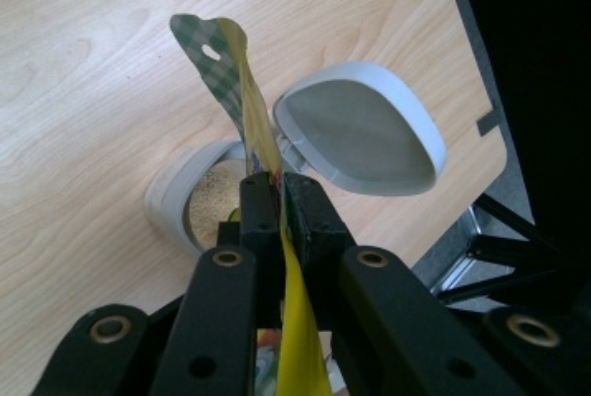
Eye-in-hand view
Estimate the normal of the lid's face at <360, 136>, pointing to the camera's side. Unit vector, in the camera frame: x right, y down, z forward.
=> (-0.56, 0.77, -0.31)
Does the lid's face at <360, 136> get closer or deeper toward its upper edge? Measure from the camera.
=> Closer
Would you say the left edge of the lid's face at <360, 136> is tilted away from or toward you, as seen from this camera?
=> Away
